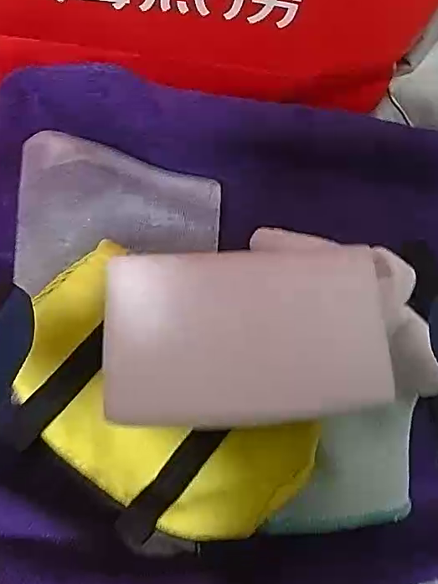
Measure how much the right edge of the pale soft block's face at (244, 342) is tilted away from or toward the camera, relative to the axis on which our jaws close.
2 degrees away
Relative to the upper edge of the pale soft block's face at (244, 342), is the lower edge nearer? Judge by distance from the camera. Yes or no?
yes
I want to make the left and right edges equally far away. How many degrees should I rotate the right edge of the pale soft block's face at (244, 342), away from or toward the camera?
turn it 4 degrees toward the camera
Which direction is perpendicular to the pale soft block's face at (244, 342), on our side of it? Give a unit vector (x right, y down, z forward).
x=0.03, y=-0.25, z=-0.97
